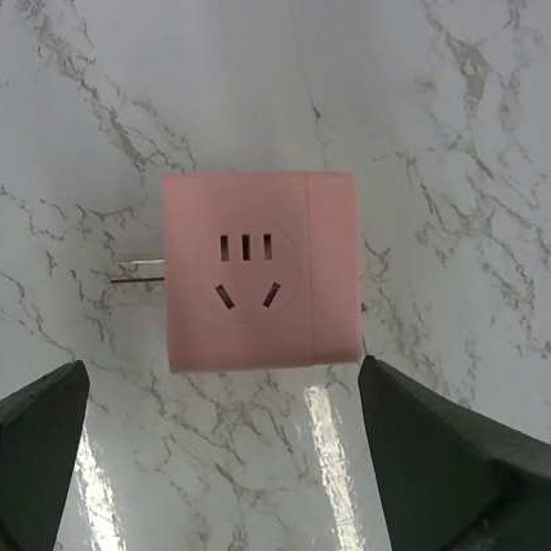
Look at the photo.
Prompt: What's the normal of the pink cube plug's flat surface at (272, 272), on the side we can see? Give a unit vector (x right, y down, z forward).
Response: [0.17, -0.02, -0.98]

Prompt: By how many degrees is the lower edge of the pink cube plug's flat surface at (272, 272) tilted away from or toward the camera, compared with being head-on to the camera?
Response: 2 deg toward the camera

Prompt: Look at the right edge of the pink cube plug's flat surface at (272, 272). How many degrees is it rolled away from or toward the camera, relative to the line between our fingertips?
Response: 5 deg away from the camera

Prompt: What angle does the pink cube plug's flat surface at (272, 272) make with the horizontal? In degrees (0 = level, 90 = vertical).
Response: 1 deg

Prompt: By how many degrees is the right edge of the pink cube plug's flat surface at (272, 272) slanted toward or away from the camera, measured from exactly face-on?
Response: 10 deg away from the camera

